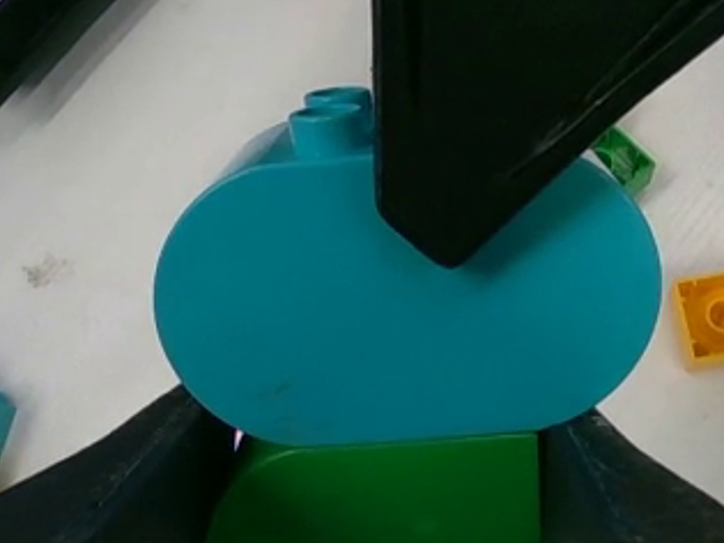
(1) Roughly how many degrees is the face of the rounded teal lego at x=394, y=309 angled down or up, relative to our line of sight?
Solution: 25° down
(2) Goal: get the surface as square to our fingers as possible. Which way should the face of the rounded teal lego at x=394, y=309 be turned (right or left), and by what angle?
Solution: turn it 1° right
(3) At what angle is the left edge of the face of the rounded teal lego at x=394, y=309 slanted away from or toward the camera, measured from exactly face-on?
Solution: 2° away from the camera
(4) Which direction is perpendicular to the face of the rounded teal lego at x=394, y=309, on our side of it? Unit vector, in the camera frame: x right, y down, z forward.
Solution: x=-0.07, y=0.39, z=-0.92
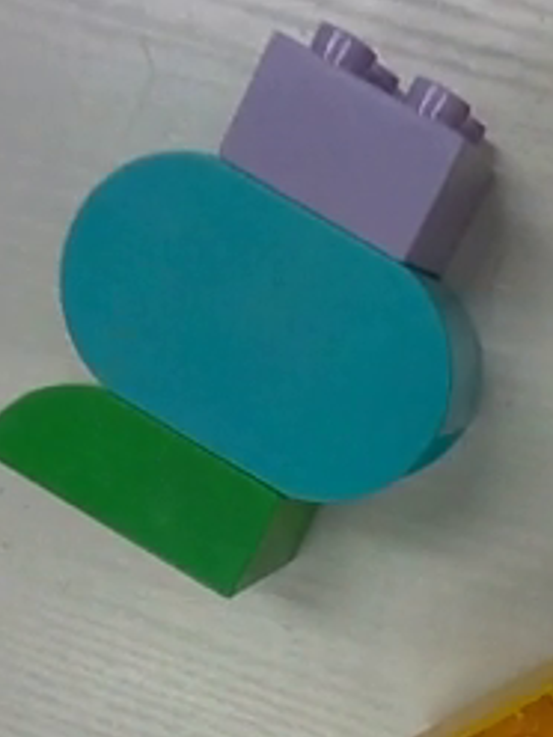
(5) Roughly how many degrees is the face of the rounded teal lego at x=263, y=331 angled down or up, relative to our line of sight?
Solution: 0°
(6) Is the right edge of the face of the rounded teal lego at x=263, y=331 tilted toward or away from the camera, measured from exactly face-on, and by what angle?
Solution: 18° toward the camera
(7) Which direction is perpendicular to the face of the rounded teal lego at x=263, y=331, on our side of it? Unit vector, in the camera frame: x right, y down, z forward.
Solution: x=-0.30, y=0.02, z=-0.95
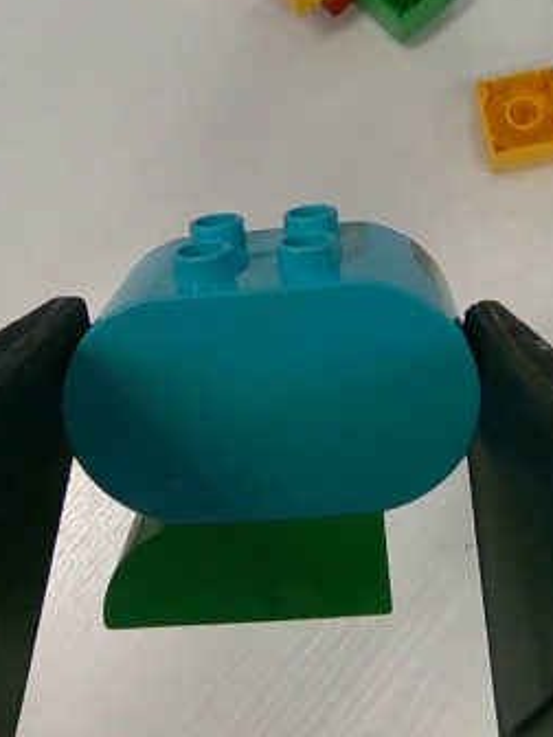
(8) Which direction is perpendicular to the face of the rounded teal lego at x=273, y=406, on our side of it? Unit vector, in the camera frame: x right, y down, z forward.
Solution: x=-0.06, y=0.38, z=-0.92
